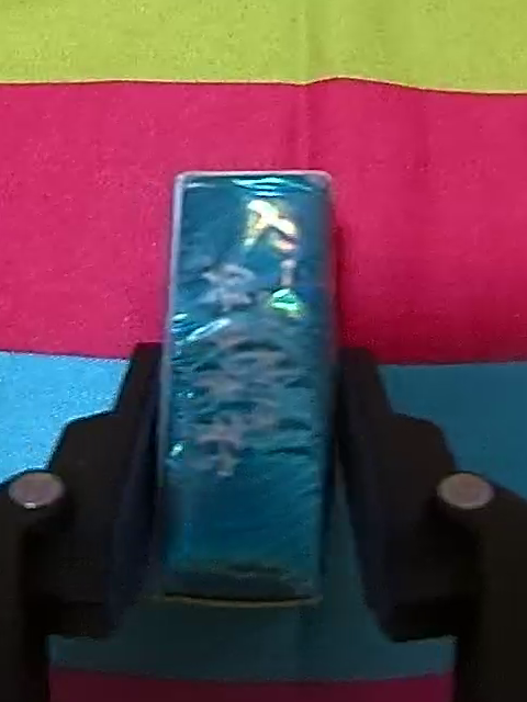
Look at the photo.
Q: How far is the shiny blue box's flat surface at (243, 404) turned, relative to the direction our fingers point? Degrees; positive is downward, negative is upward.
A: -39
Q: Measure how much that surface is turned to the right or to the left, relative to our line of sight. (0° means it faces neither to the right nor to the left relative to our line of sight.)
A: 2° left
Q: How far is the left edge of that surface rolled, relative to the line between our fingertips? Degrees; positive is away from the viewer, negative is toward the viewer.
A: 1
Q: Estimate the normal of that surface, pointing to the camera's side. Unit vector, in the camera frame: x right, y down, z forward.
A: (0.00, -0.18, -0.98)
